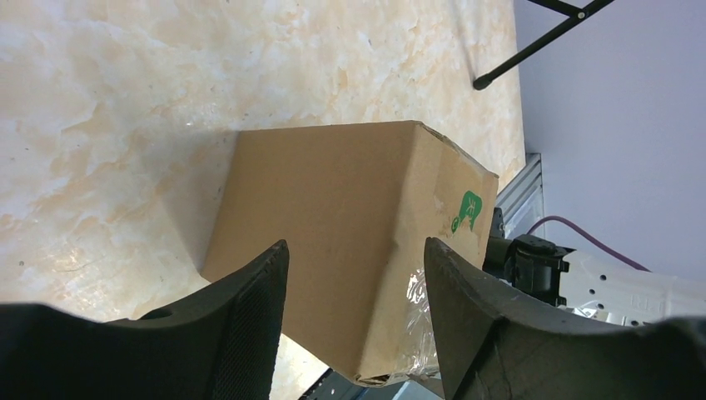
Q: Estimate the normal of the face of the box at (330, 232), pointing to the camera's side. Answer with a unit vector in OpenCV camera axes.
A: [-0.71, -0.22, -0.67]
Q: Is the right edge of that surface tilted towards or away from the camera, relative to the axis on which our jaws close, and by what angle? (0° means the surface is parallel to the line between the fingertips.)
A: towards by 45 deg
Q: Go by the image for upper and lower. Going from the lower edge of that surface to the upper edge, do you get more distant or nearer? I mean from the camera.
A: more distant
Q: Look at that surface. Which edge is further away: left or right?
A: left
